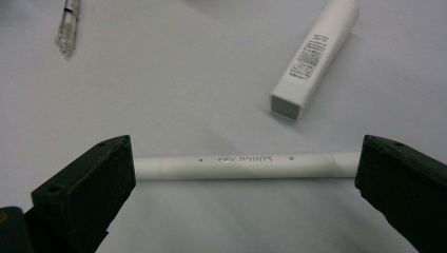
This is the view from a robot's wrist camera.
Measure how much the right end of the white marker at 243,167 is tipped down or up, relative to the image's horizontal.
2 degrees up
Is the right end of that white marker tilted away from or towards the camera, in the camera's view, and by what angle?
7 degrees towards the camera
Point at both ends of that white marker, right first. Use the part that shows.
360,164 and 133,171
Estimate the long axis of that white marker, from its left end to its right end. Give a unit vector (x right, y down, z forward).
(0.98, -0.06, -0.17)
